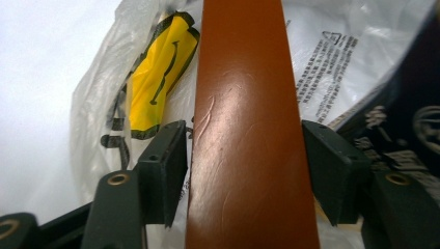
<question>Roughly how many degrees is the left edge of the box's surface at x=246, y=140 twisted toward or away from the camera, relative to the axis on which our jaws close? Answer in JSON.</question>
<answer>{"direction": "none", "degrees": 0}</answer>
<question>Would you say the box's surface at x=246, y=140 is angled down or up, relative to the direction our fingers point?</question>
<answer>Up</answer>
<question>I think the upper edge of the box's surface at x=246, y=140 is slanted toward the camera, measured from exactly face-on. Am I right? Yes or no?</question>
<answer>No</answer>
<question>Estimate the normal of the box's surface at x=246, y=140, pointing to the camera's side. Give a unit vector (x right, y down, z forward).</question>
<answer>x=0.00, y=-0.43, z=-0.90</answer>
